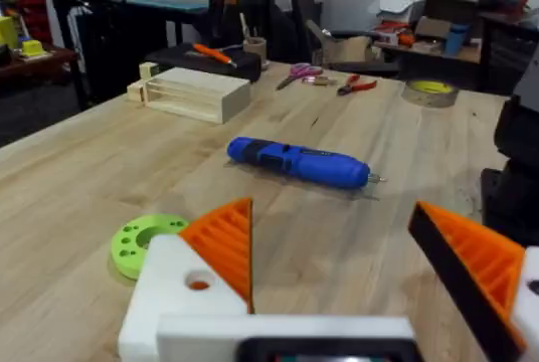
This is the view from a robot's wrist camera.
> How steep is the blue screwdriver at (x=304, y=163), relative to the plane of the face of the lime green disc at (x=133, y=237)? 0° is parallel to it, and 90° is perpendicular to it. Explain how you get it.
Ends: right (x=385, y=180); left (x=227, y=147)
Axis, left to right (right, down, forward): (0.91, 0.22, -0.35)
Other normal: (0.06, -0.84, -0.55)
Result: 3 degrees
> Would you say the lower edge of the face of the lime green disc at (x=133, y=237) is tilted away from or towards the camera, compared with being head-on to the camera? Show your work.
Normal (right, down, forward): (0.06, -0.84, -0.55)
Result: Towards
